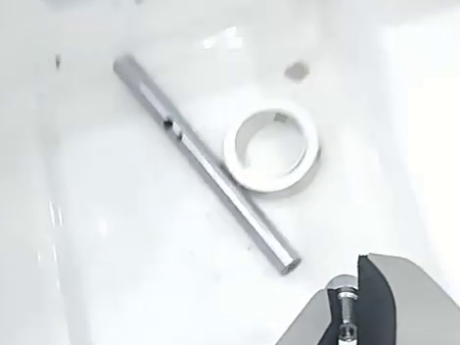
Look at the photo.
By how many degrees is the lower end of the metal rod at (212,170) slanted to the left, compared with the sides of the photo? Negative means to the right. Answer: -39
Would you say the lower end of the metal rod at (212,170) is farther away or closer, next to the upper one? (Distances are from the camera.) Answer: Closer.
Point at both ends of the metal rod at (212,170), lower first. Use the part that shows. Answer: (292,270) and (120,56)
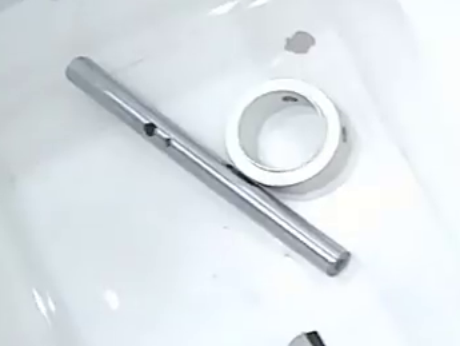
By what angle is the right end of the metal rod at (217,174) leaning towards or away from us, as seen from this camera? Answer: Towards by 33 degrees.
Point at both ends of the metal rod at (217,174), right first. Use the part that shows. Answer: (343,267) and (70,63)
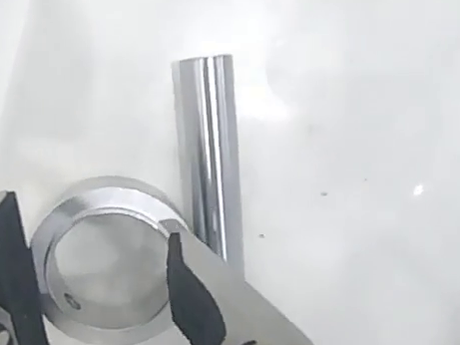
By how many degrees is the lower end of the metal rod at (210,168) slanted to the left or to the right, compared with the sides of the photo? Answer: Right by 7 degrees.
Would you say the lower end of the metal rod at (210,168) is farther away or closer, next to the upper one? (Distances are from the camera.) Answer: Farther away.
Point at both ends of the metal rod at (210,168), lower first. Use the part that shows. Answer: (223,275) and (197,57)
